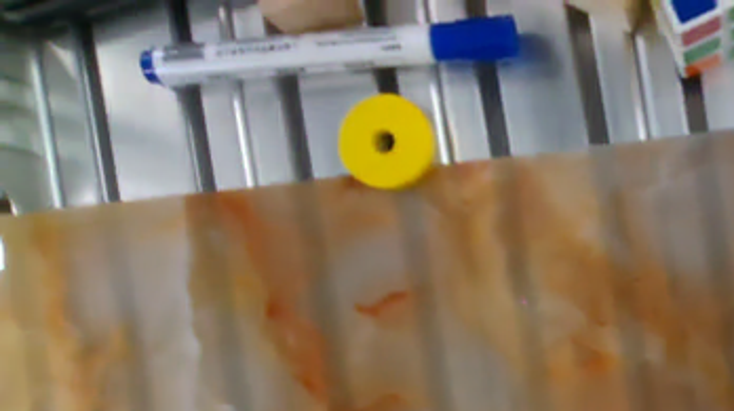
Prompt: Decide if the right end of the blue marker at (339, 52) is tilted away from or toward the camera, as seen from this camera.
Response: Toward

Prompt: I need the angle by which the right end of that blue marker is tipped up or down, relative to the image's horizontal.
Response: 4° up

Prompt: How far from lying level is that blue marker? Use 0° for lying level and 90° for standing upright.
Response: 0°

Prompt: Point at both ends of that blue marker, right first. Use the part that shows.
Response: (519, 38) and (142, 68)

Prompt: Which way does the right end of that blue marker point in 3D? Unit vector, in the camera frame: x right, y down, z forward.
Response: x=0.94, y=-0.10, z=-0.33

